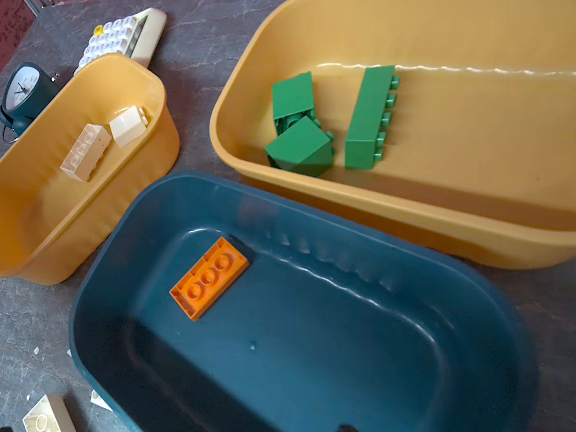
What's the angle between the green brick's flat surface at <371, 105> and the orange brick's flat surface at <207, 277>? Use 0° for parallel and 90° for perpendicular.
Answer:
1 deg
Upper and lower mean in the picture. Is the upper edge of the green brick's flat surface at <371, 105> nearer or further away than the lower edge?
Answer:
further away
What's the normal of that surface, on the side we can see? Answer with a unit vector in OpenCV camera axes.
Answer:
[-0.13, -0.50, -0.86]
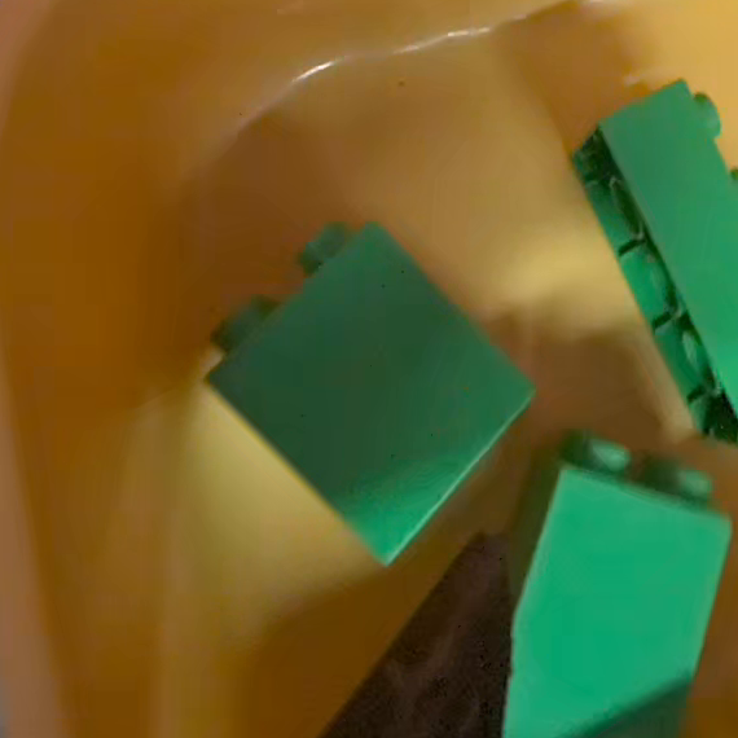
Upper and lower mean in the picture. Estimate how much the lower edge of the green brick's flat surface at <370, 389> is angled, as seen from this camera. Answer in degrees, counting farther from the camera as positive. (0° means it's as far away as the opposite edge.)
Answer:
2
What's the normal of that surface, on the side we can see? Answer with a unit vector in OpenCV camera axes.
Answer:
[-0.03, 0.01, -1.00]
